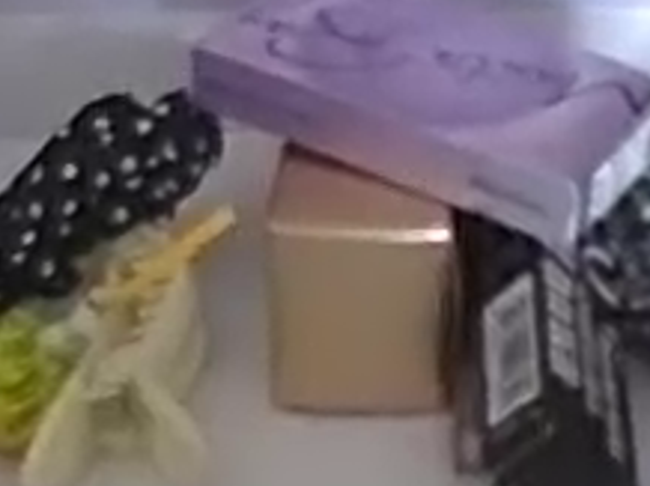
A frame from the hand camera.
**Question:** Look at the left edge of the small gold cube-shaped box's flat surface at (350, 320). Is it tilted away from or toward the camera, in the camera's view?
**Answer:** Away

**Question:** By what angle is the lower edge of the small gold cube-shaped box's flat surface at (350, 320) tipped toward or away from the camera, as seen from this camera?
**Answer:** Away by 35°

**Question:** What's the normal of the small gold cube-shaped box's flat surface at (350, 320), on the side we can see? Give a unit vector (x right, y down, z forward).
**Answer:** [-0.17, 0.53, -0.83]

